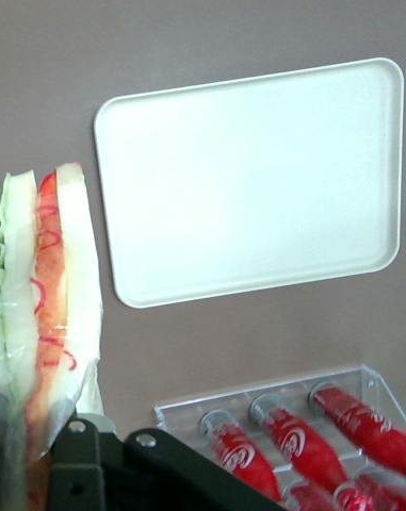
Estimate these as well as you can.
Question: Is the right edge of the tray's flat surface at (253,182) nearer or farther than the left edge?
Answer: farther

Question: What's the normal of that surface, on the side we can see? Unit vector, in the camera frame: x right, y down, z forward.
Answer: x=0.33, y=0.20, z=-0.92

